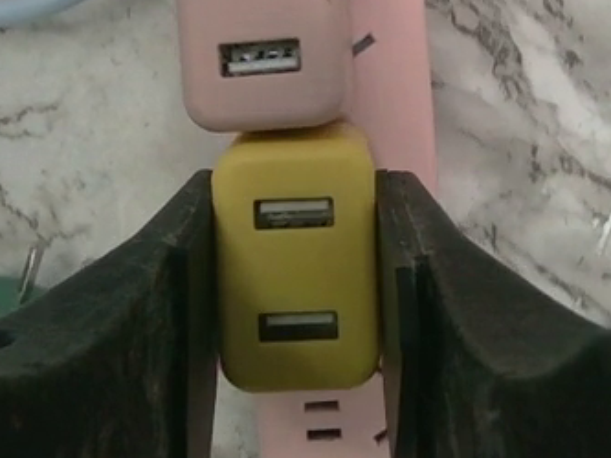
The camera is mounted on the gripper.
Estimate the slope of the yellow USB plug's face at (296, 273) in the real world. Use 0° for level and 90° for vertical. 2 deg.
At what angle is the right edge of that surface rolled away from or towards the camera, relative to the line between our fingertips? Towards by 1 deg.
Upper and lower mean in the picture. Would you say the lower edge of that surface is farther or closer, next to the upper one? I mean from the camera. Farther.
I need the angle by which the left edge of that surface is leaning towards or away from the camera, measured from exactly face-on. Away by 3 deg.
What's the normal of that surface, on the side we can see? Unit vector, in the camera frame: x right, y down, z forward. [-0.04, 0.20, -0.98]
